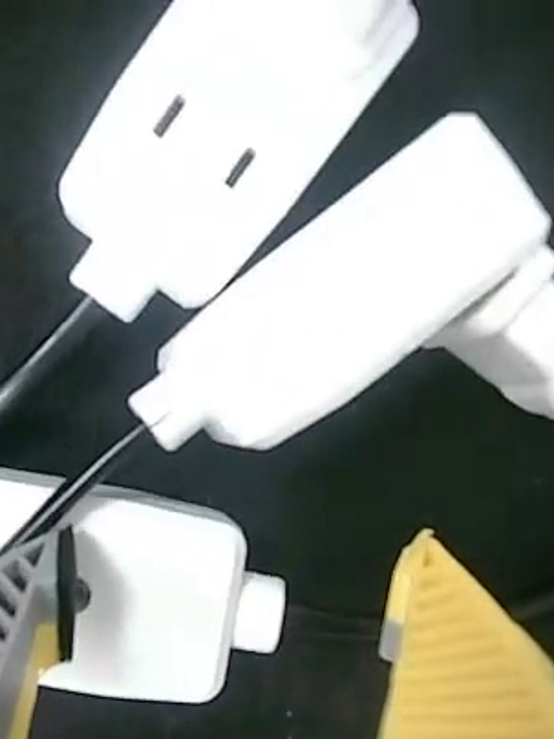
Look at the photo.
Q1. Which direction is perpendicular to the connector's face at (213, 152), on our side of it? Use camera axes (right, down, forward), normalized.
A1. x=0.10, y=0.12, z=-0.99

